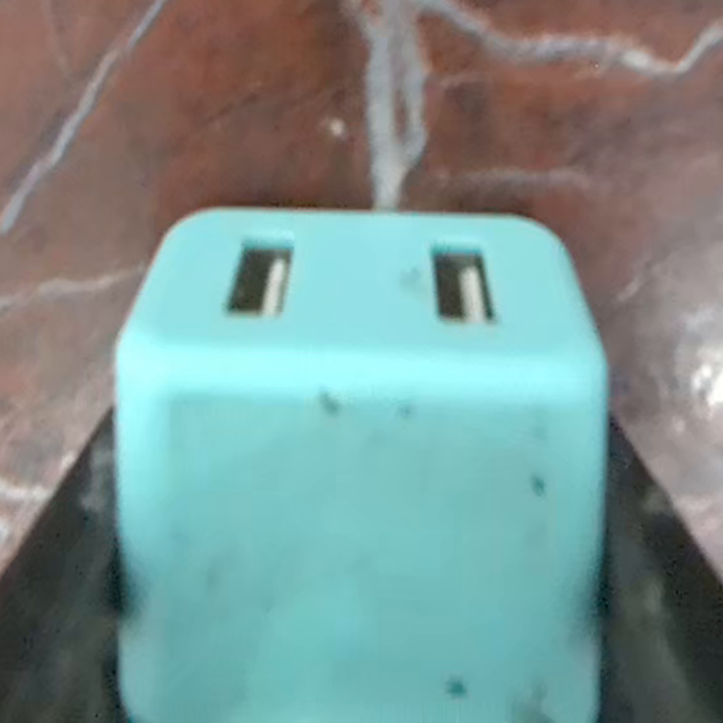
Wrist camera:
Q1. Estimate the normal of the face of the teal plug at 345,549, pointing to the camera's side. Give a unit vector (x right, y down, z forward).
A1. x=0.03, y=0.50, z=-0.87

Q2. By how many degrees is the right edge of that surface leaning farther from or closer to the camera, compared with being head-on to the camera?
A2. 1 degree farther from the camera.

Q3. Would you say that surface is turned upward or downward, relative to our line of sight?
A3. Downward.

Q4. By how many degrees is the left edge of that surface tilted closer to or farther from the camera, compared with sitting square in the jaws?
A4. 0 degrees.

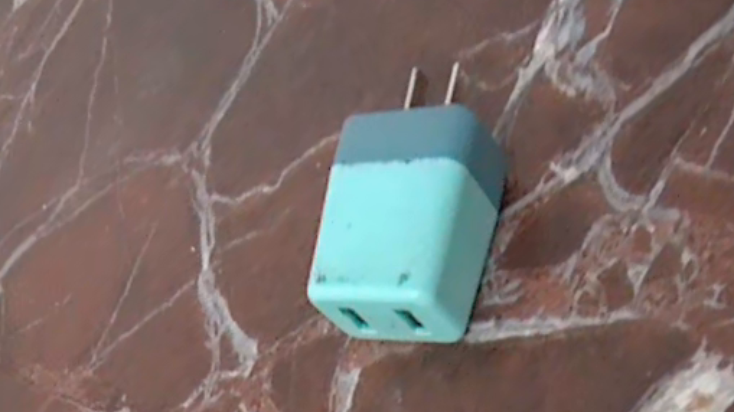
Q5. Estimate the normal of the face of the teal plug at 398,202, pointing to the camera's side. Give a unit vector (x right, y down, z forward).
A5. x=-0.53, y=-0.47, z=-0.71

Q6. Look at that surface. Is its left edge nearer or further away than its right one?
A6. Further away.

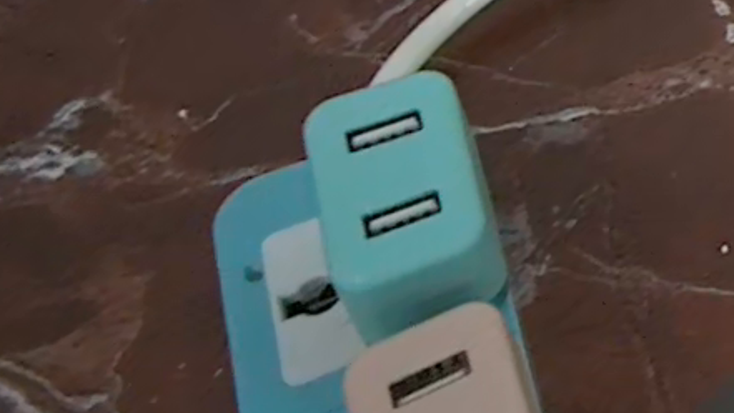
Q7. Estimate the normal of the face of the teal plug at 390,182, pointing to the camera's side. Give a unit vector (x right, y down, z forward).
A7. x=-0.21, y=-0.36, z=-0.91

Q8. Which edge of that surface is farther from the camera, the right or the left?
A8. The left edge.

